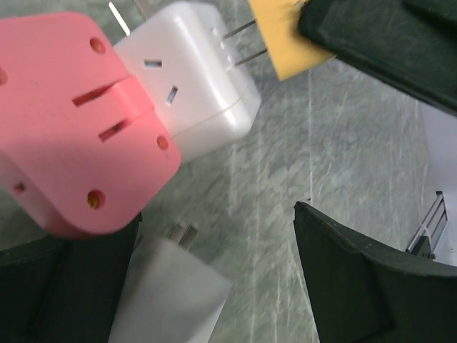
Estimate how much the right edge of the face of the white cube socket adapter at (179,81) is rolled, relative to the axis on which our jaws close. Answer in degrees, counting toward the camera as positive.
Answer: 2
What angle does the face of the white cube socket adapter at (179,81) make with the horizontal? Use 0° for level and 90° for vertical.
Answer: 51°.
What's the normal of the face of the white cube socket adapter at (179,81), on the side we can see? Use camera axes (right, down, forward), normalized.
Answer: [-0.05, 0.35, -0.94]
